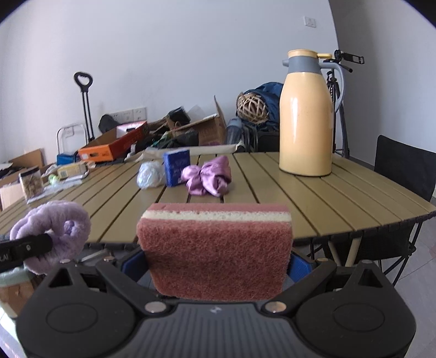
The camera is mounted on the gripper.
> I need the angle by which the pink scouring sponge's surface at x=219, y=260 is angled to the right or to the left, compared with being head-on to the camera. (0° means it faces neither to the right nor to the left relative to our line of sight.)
to the left by 7°
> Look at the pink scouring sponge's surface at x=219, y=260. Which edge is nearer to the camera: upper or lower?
the upper edge
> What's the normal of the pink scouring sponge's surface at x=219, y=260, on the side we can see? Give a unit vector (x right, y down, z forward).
x=-0.10, y=0.24, z=-0.96
